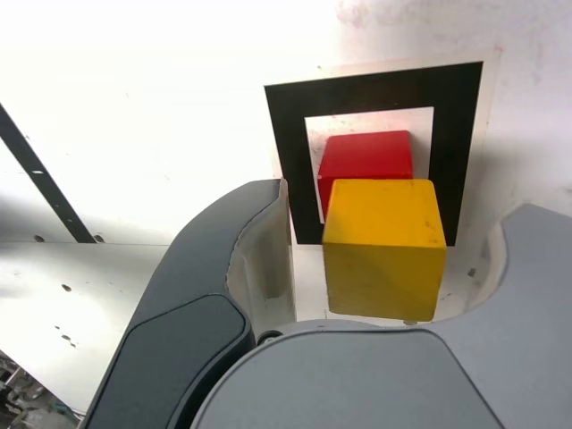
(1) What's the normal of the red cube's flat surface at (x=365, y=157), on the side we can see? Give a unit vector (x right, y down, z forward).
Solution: (-0.18, -0.77, -0.61)
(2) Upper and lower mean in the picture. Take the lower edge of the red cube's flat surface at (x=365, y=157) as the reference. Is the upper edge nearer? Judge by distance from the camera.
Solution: No.
